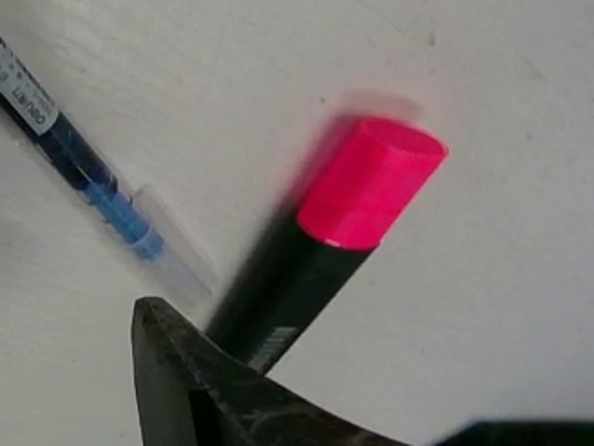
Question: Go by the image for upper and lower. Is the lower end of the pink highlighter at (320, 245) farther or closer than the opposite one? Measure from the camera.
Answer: Farther.

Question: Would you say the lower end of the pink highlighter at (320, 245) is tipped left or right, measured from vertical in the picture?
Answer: Left.

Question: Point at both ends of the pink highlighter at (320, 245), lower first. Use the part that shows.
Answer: (234, 358) and (410, 123)

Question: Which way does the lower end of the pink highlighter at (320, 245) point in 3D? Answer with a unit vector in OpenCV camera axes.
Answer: x=-0.48, y=0.73, z=0.48

